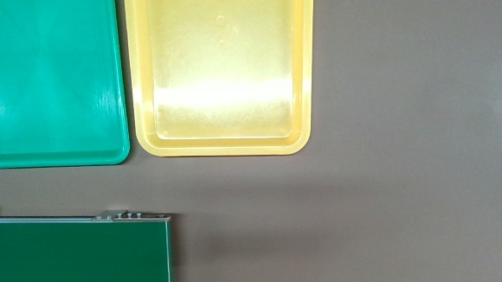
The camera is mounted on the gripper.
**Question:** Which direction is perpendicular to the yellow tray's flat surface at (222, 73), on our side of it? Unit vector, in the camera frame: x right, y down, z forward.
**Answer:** (0.01, 0.03, -1.00)

